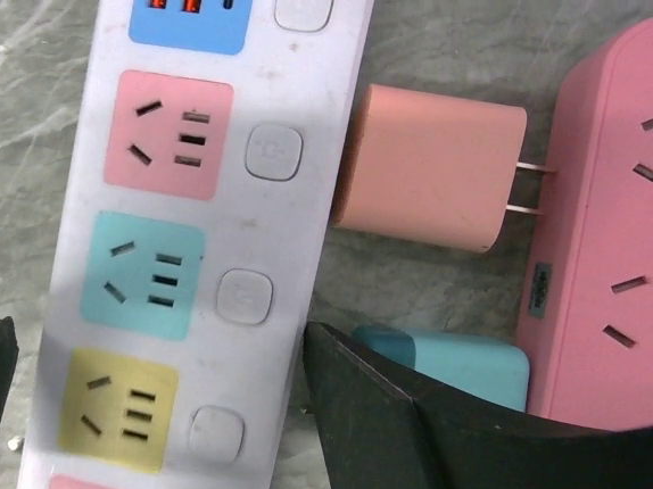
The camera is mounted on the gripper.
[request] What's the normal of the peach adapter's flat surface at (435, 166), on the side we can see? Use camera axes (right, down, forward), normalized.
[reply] x=-0.07, y=-0.01, z=-1.00
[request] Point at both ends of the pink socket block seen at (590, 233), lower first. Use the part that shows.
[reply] (577, 425) and (603, 29)
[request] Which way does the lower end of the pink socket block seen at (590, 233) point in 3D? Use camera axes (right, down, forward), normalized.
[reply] x=-0.07, y=0.99, z=-0.10
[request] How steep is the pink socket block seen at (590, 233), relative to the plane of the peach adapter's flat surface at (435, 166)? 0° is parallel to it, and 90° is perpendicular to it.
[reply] 6°
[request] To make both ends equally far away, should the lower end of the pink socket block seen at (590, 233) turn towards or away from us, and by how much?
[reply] Turn it 8° away from us
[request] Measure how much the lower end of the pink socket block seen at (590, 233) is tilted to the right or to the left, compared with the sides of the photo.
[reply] 4° left
